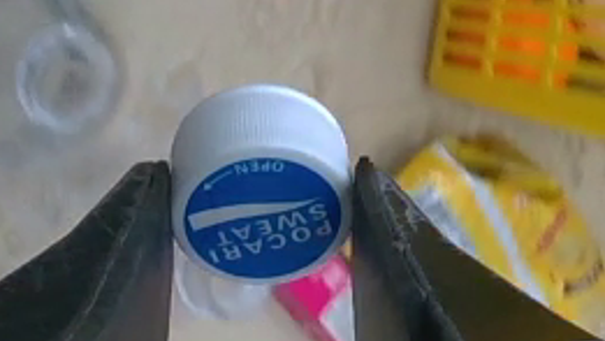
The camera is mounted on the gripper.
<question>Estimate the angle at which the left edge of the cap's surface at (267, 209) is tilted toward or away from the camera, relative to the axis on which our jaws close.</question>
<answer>4 deg toward the camera.</answer>
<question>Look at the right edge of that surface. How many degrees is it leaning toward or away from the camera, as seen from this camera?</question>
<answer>5 deg away from the camera.</answer>
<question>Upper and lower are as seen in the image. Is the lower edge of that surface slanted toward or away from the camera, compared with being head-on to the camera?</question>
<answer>Away from the camera.</answer>
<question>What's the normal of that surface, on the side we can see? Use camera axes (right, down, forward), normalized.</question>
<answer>(0.09, 0.61, -0.78)</answer>
